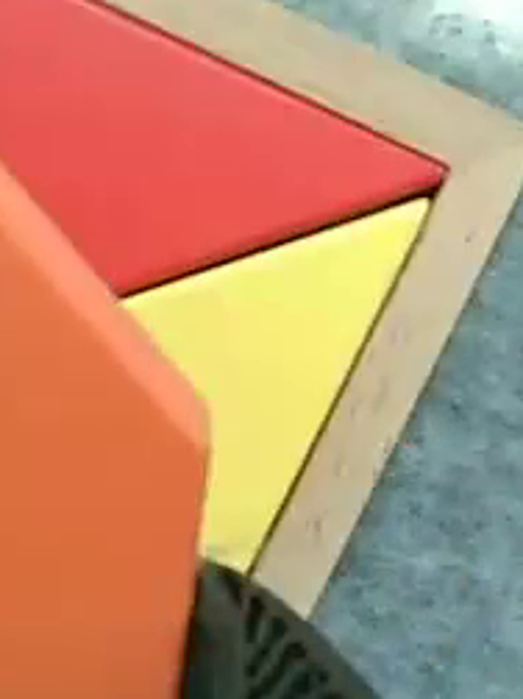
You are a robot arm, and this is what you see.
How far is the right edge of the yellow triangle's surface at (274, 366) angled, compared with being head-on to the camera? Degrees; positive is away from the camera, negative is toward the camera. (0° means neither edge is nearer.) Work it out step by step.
Normal (right, down, forward): x=0.11, y=0.09, z=-0.99
Result: 7
